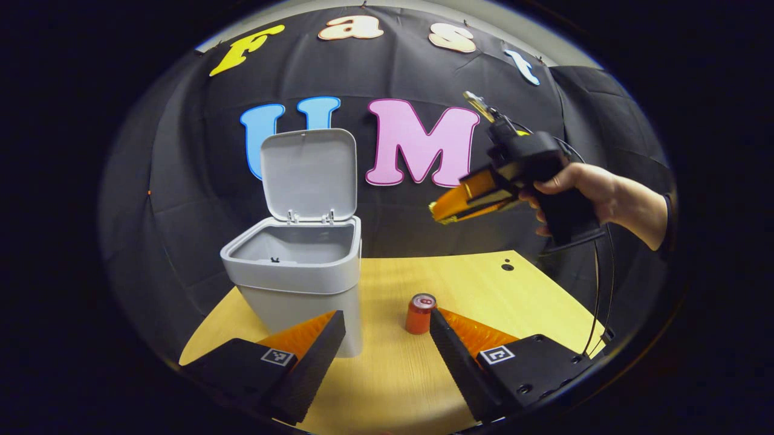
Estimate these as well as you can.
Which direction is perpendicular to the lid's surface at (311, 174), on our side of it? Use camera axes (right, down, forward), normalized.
x=0.16, y=0.41, z=-0.90

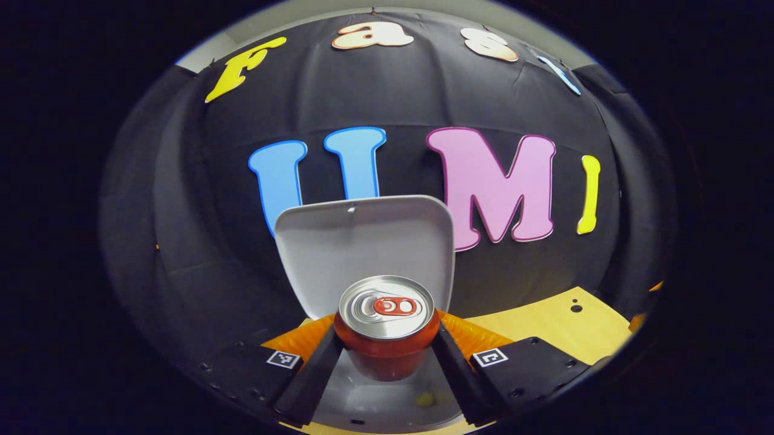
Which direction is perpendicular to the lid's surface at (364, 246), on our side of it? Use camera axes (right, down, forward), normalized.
x=0.03, y=0.25, z=-0.97

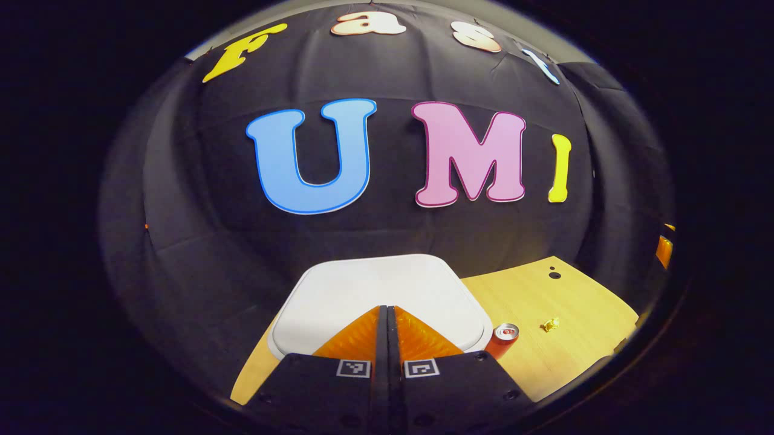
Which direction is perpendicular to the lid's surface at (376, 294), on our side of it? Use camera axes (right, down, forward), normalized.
x=-0.04, y=-0.97, z=-0.22

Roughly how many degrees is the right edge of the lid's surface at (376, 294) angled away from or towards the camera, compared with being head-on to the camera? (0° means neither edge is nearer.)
towards the camera by 6°

